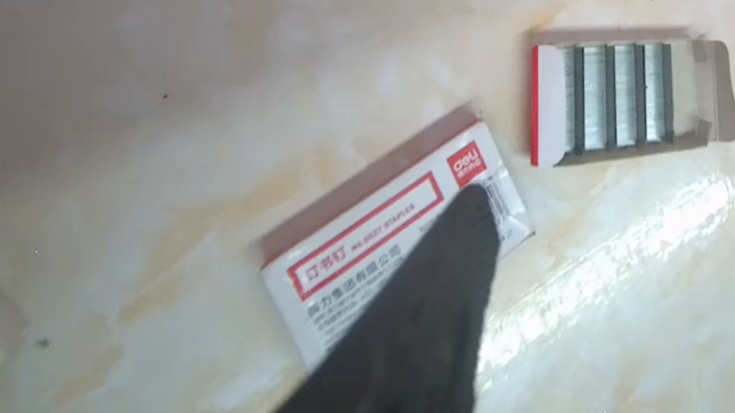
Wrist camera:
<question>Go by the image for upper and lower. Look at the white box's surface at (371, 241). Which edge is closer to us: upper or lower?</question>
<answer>The upper edge</answer>
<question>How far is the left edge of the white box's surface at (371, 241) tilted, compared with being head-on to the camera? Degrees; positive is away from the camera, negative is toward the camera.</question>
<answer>-6</answer>
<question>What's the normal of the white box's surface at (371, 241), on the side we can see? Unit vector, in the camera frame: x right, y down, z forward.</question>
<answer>(0.08, 0.20, -0.98)</answer>
